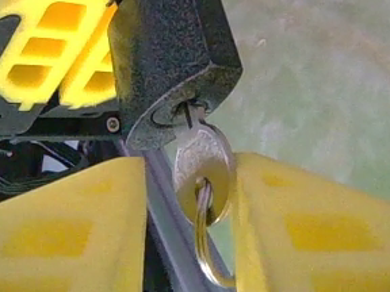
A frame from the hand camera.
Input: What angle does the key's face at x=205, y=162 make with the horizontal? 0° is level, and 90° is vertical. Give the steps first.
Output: Normal (right, down, forward): (-0.75, -0.24, -0.61)
Up: (-0.84, -0.17, -0.52)
Result: 8 degrees
